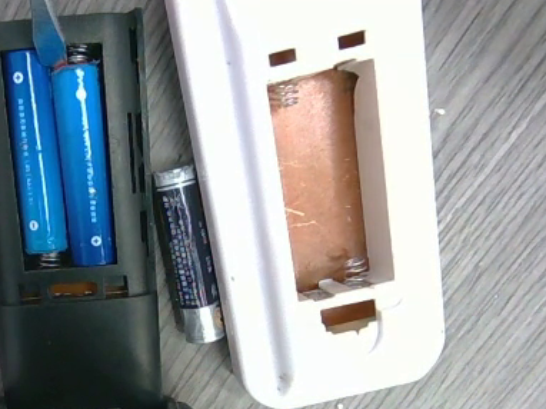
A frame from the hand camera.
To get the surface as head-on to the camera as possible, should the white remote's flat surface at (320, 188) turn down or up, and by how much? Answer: Turn it 5° up.
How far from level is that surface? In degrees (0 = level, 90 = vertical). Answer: 4°.
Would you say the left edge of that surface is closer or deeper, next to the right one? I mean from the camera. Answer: Closer.
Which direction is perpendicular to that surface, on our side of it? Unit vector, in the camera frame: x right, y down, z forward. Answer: [0.33, 0.10, -0.94]
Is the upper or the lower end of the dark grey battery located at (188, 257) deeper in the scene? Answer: Lower.
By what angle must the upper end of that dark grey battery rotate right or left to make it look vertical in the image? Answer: Turn it 11° right.
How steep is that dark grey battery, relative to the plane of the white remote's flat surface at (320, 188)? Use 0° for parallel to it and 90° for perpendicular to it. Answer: 3°.
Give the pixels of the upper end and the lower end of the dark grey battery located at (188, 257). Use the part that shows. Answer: (171, 168) and (205, 343)
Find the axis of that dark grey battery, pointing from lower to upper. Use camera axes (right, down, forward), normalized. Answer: [-0.17, -0.98, -0.11]
